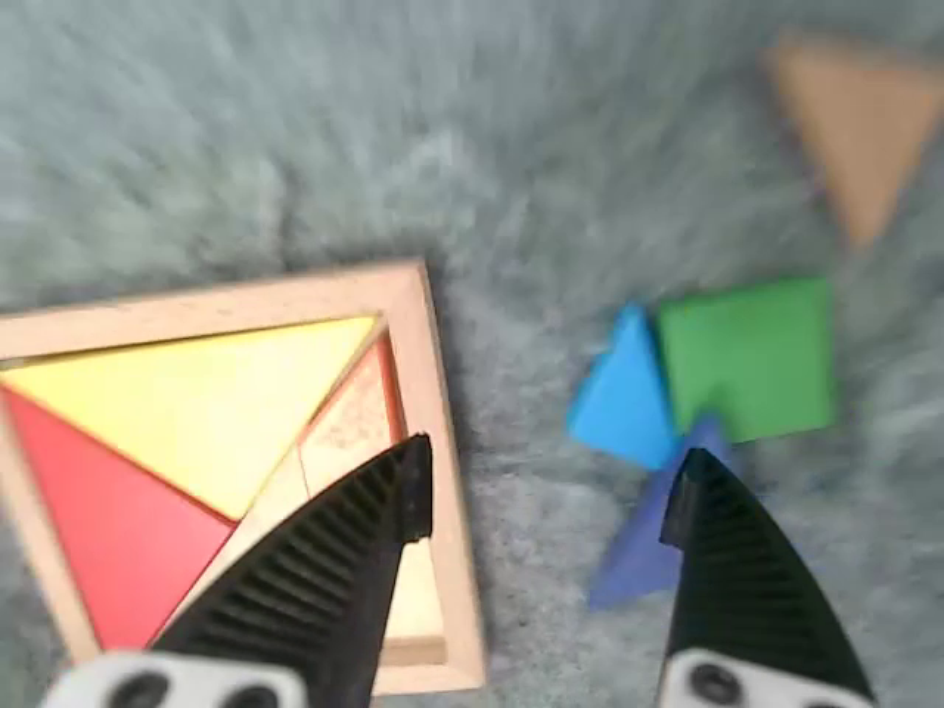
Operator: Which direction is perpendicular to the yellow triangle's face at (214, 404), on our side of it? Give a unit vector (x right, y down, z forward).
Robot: (-0.07, 0.34, -0.94)
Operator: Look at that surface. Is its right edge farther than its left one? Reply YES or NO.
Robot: NO
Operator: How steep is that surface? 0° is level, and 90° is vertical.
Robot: 3°
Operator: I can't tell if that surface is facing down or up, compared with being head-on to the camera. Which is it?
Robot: down
